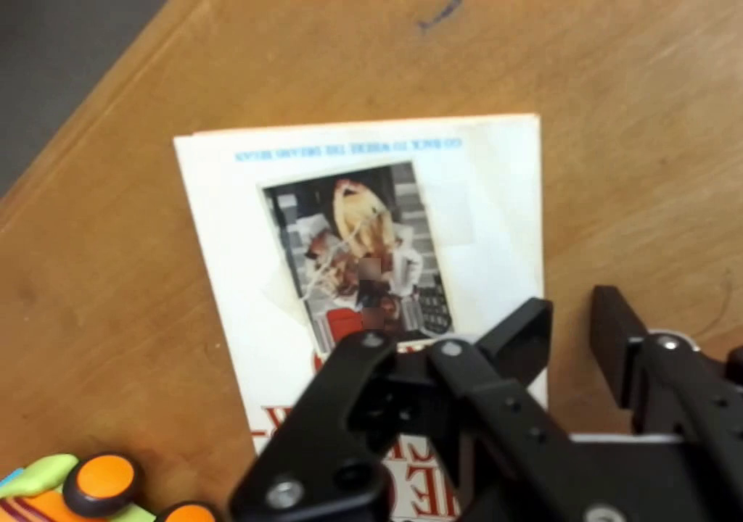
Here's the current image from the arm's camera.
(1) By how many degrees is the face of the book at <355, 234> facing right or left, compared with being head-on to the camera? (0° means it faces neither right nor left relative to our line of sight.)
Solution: Left by 22°
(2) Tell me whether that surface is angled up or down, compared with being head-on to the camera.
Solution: Down
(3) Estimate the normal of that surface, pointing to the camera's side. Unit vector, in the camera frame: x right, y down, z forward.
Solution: (-0.33, 0.30, -0.89)
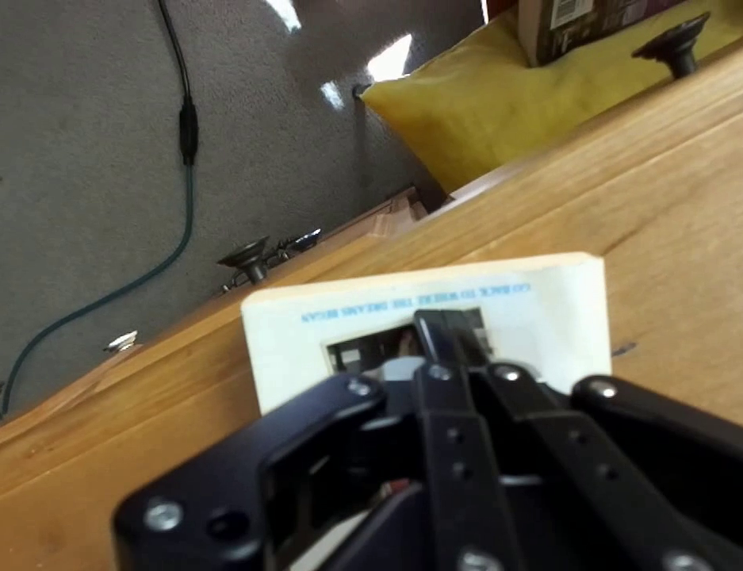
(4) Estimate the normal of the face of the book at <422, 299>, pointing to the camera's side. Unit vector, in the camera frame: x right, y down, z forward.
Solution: (-0.04, 0.21, -0.98)
